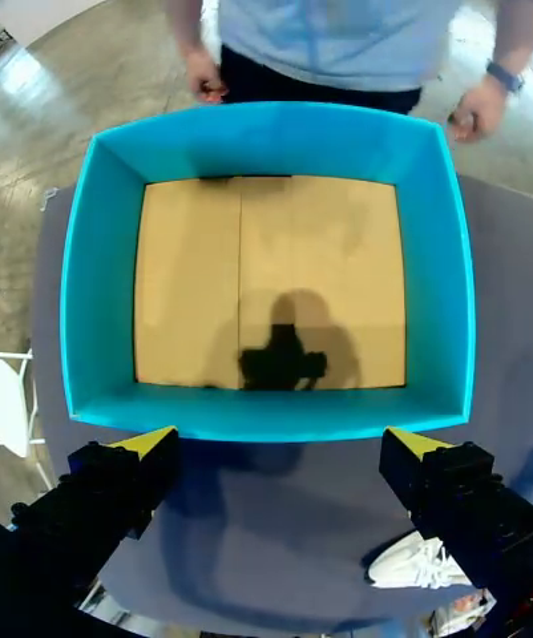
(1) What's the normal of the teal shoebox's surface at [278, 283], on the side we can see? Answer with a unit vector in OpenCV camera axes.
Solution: x=-0.05, y=-0.02, z=-1.00
